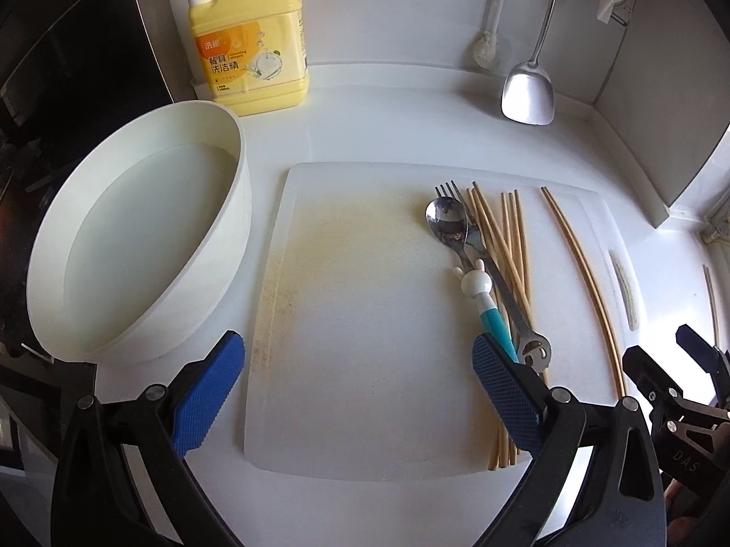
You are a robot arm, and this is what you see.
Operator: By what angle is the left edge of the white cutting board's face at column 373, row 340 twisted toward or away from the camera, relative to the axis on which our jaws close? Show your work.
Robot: Normal (right, down, forward): x=0.01, y=-0.43, z=-0.90
Line between the fingertips: x=1.00, y=0.00, z=0.03
Result: 1 degree away
